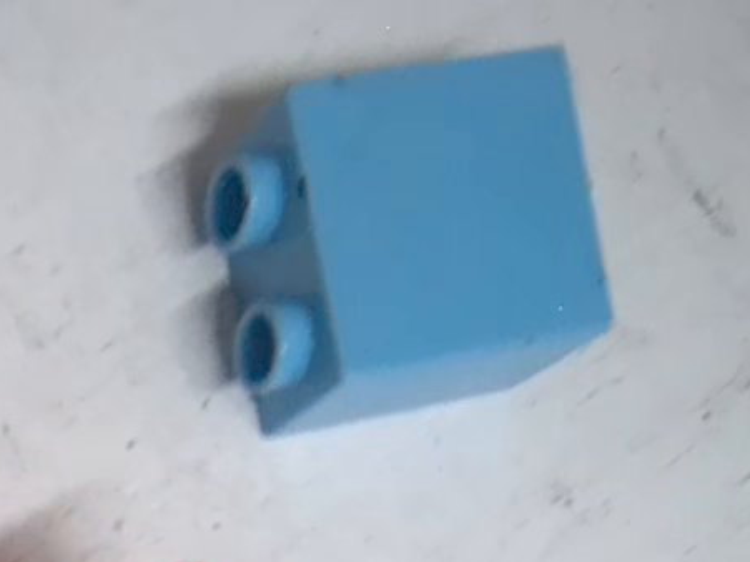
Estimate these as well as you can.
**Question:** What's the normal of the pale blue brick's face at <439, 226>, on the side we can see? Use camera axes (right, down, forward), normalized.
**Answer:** x=0.58, y=-0.41, z=-0.70

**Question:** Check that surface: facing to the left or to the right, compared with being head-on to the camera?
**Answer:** to the right

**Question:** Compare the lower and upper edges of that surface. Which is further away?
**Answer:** the upper edge

